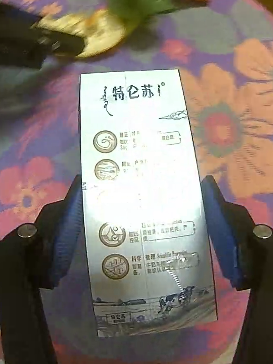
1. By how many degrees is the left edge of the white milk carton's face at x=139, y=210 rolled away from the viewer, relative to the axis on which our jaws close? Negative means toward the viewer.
-4
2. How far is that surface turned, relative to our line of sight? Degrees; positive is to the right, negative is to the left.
2
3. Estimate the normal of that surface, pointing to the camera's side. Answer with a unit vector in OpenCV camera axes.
(0.03, -0.18, -0.98)
